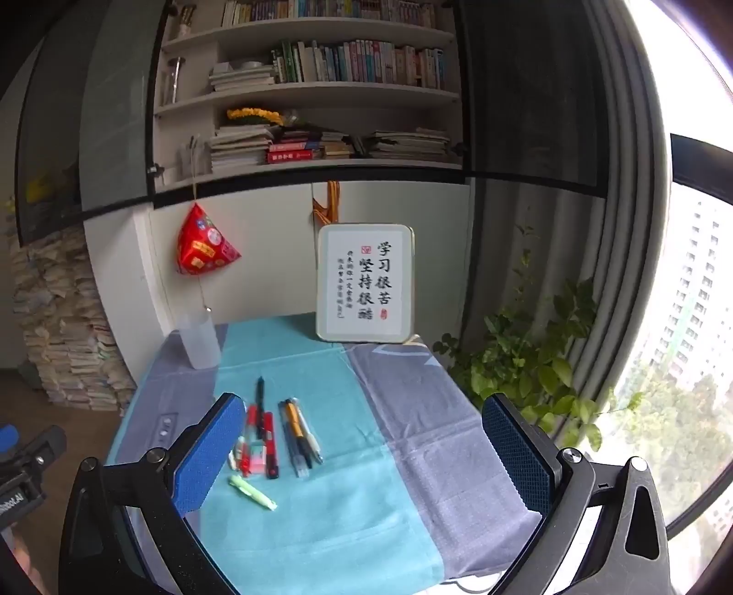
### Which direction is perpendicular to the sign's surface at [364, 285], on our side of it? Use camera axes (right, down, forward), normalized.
[-0.06, -0.02, -1.00]

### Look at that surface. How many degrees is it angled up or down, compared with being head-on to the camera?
4 degrees up

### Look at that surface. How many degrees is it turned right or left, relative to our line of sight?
4 degrees left

